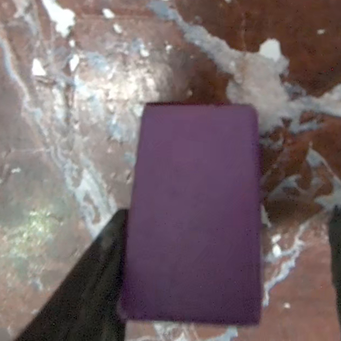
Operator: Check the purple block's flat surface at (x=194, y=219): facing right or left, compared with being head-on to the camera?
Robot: left
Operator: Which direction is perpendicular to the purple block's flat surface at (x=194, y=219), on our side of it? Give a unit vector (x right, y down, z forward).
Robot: x=-0.23, y=0.06, z=-0.97
